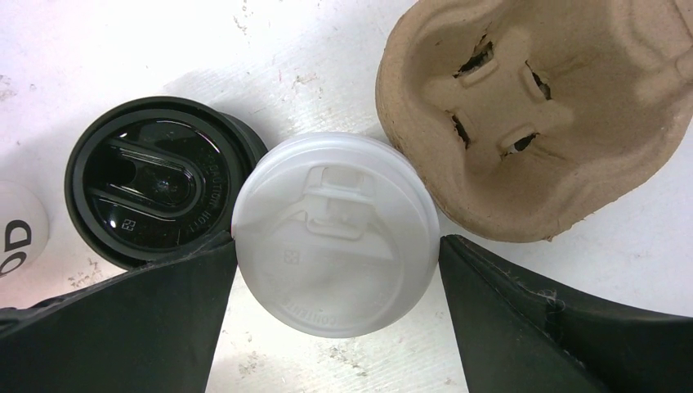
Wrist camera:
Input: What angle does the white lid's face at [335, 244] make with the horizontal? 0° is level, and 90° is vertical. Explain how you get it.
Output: Normal (right, down, forward): (-0.12, 0.27, -0.96)
Up: (-0.08, 0.11, -0.99)
Result: 9°
